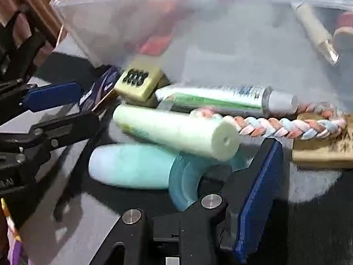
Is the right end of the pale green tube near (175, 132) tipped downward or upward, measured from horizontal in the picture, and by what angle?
Downward by 14 degrees.
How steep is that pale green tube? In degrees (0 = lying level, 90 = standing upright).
13 degrees.
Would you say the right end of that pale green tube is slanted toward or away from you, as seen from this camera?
Toward me.
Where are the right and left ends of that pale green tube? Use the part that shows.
(240, 146) and (113, 114)
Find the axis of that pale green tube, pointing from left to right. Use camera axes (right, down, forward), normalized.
(0.58, 0.13, -0.80)
